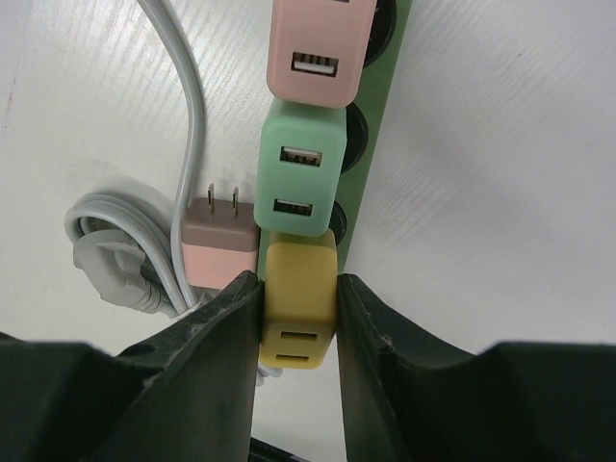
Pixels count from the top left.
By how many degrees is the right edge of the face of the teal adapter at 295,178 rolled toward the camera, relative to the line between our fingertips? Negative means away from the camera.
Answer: 4
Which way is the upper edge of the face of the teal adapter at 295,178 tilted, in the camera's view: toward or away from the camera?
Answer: Toward.
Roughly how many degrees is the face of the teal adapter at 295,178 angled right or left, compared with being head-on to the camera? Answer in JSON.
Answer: {"direction": "left", "degrees": 6}
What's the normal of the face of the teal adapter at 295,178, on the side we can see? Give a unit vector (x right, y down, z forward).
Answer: x=-0.06, y=0.53, z=-0.84
